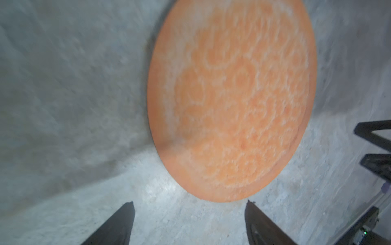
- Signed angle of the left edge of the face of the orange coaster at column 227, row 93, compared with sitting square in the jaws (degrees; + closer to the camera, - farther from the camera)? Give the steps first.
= Normal (right, down, forward): x=0.40, y=0.20, z=-0.90
Line between the fingertips: x=1.00, y=0.00, z=0.03
Result: 22
